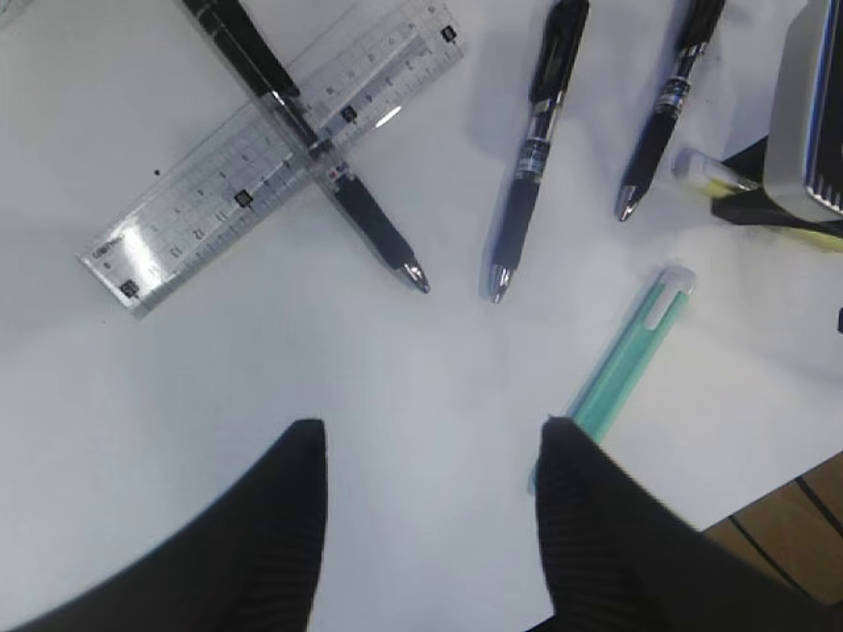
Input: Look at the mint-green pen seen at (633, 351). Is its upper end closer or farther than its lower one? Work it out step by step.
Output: Ends: upper (686, 268); lower (581, 432)
Axis, lower to upper (right, down, forward): (0.57, -0.81, 0.14)
Result: Farther.
